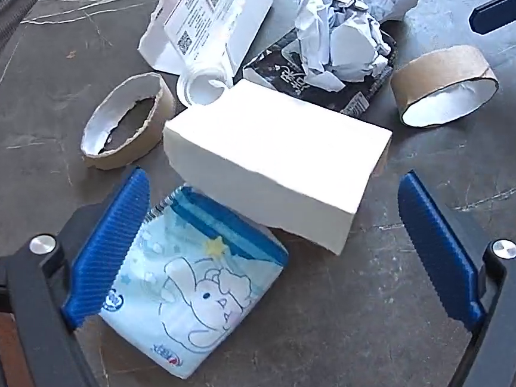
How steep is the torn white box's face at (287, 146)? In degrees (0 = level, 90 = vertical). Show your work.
Normal (right, down, forward): [0.07, -0.65, -0.75]
Up: [-0.11, -0.33, -0.94]
Result: 24 degrees.

